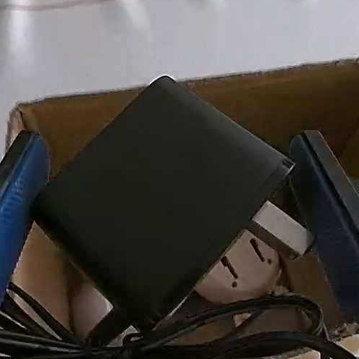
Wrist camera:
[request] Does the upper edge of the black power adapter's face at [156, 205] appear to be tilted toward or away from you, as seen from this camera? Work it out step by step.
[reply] Normal (right, down, forward): x=-0.02, y=-0.29, z=-0.96
Result: Away from me
